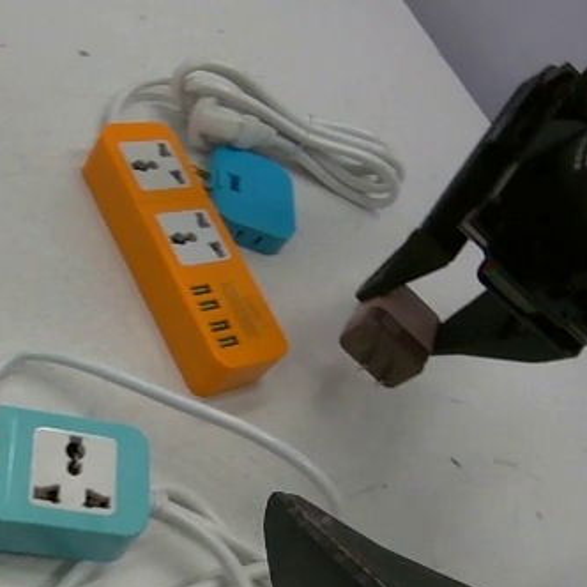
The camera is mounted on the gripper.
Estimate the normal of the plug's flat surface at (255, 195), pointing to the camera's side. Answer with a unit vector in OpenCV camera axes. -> [0.53, -0.56, -0.64]
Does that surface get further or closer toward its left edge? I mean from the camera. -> closer
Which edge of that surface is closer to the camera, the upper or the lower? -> the lower edge
